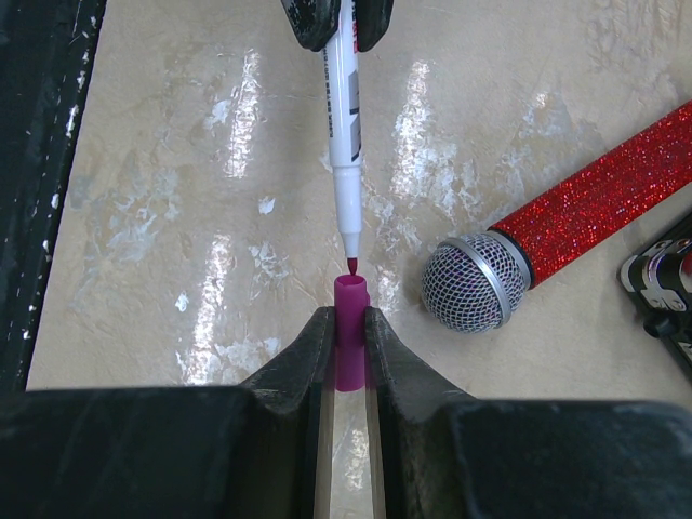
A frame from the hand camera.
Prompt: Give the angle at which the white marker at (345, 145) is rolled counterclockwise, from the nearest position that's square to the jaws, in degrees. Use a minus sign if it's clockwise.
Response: 3

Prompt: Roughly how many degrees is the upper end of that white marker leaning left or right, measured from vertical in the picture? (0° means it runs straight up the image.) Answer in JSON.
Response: {"direction": "left", "degrees": 3}

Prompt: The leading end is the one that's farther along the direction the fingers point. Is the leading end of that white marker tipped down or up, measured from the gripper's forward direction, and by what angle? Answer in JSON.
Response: {"direction": "up", "degrees": 58}

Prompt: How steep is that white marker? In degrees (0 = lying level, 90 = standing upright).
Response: 21 degrees

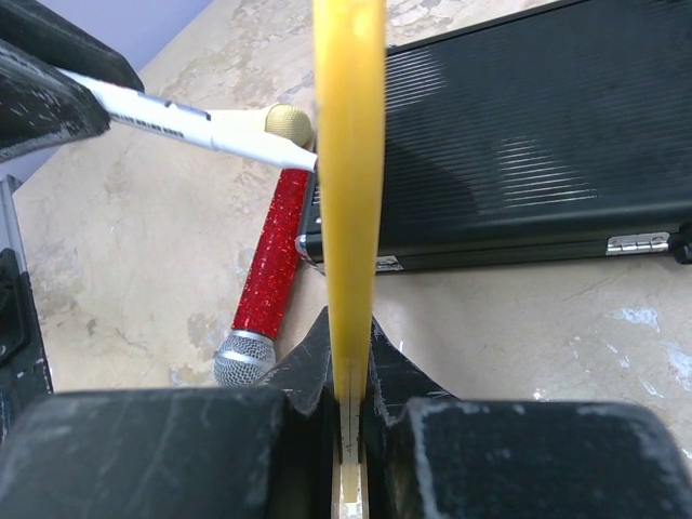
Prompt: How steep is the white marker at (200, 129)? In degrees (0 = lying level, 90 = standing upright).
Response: 26 degrees

